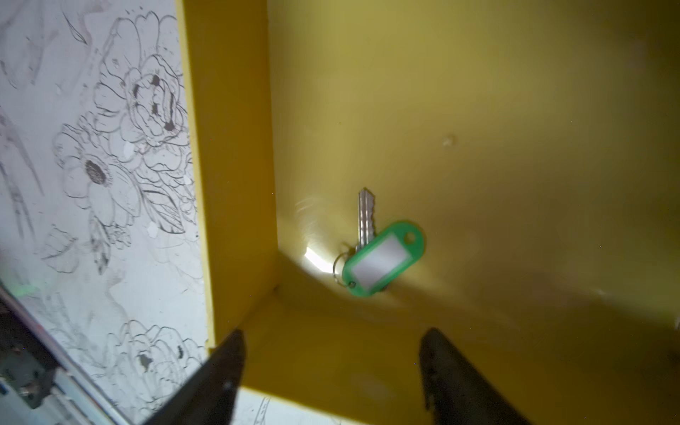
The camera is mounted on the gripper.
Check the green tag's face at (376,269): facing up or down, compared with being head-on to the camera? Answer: Down.
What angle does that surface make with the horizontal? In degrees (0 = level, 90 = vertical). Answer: 2°.
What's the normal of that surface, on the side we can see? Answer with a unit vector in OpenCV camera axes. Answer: x=-0.24, y=0.20, z=-0.95
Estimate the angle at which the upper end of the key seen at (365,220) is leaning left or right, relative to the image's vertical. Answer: 1° right.
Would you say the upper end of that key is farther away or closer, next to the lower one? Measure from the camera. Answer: Closer.
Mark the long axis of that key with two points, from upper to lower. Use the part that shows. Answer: (366,188) and (365,252)
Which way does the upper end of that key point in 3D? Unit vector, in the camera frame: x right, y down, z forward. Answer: x=0.01, y=-0.99, z=-0.14
